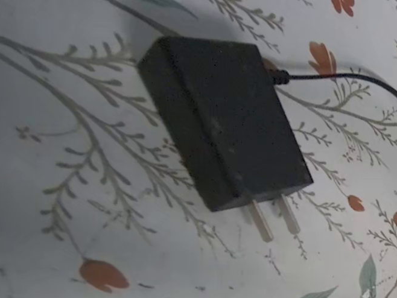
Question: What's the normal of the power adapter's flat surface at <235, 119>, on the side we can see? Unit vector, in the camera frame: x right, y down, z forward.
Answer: [0.35, -0.31, -0.88]

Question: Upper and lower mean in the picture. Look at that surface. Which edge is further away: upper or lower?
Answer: the upper edge

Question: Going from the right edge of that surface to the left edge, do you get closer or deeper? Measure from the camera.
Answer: closer

